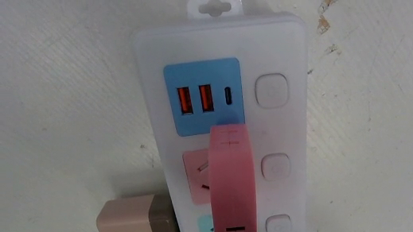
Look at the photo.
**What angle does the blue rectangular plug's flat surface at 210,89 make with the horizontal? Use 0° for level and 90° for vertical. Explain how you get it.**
Normal (right, down, forward): (-0.03, 0.30, -0.95)
Up: (0.01, 0.25, -0.97)
Result: 4 deg

